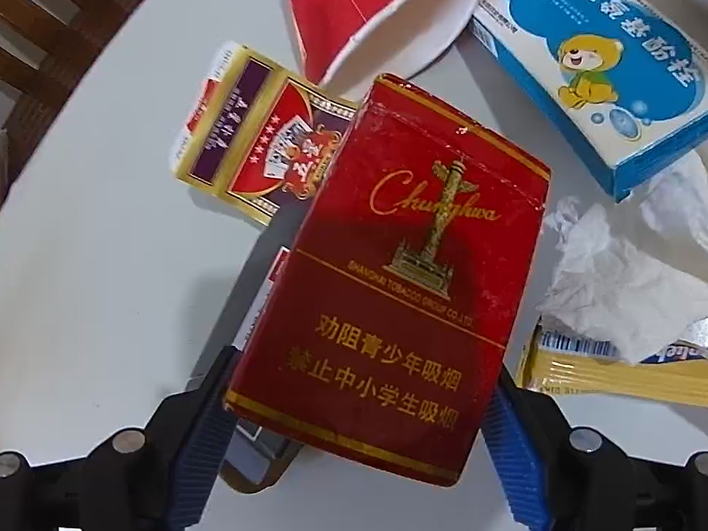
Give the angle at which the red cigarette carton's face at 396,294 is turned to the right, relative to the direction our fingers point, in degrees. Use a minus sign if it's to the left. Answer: 17
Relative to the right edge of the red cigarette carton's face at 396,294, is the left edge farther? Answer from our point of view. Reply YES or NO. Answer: NO
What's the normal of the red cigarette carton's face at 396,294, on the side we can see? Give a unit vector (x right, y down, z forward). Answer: x=0.27, y=-0.18, z=-0.95
